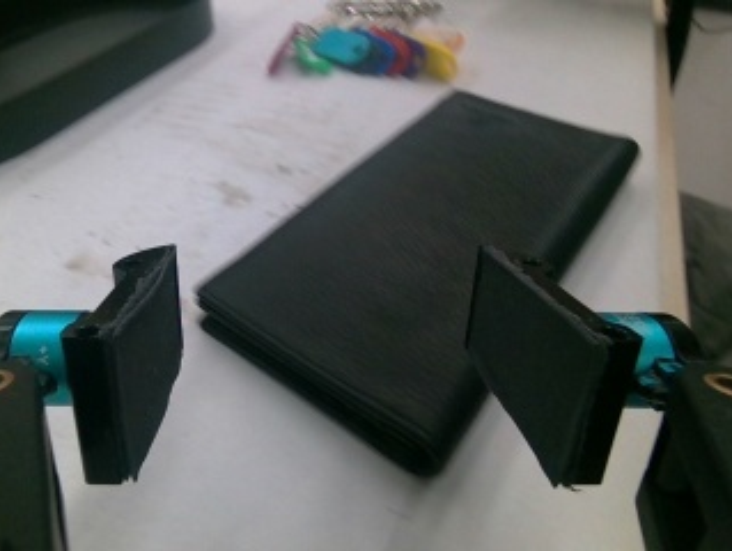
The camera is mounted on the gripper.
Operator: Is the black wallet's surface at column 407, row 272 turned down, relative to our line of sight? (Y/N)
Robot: N
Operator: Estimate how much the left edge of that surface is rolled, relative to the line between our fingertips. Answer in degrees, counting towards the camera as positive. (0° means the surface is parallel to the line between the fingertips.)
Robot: -3
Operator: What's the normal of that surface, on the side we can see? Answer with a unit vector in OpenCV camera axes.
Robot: x=0.07, y=-0.69, z=-0.72
